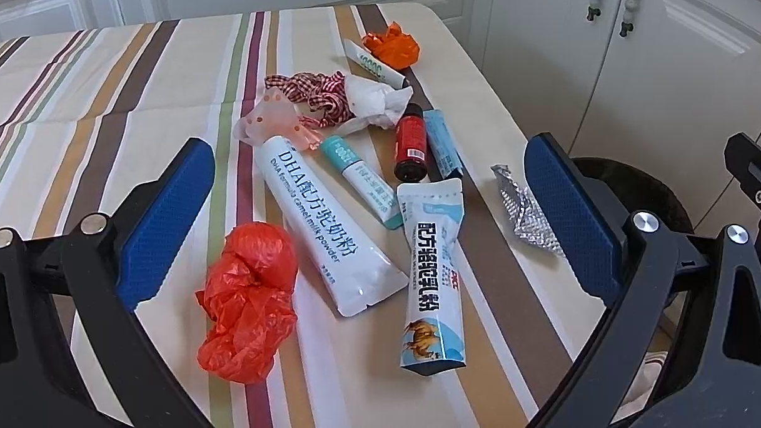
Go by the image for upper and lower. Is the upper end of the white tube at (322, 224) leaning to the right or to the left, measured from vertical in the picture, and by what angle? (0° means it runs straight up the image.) 36 degrees left.
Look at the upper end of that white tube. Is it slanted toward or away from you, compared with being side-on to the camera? Away.
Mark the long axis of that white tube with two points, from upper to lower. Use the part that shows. (266, 140) and (383, 302)
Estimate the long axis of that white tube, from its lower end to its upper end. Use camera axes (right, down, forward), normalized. x=-0.60, y=-0.75, z=0.29
